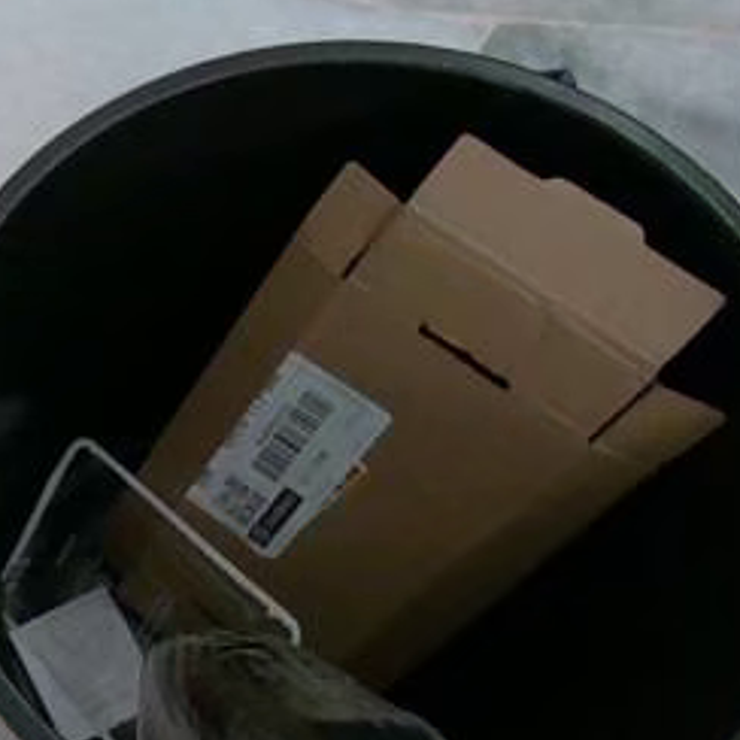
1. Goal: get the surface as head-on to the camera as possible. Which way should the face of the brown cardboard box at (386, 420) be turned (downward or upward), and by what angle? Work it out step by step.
Normal (right, down, forward): x=-0.37, y=0.43, z=-0.82
Result: turn it 29° upward
